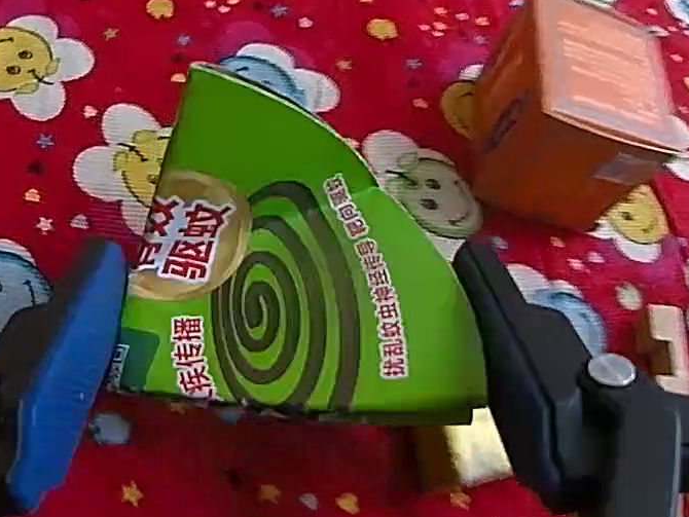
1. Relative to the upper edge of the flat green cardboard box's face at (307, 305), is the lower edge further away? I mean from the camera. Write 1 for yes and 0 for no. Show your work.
Normal (right, down, forward): [-0.07, -0.34, -0.94]
Result: 0
